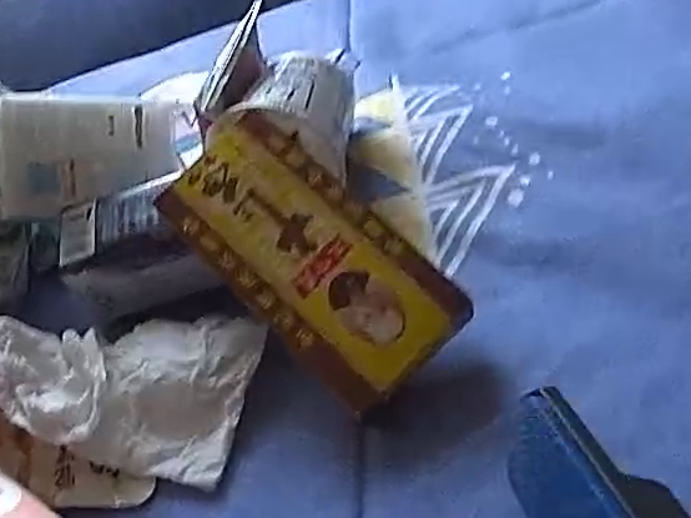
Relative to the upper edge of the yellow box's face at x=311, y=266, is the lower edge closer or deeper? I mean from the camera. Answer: closer
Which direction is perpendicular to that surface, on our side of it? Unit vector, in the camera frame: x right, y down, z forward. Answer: [-0.11, -0.29, -0.95]
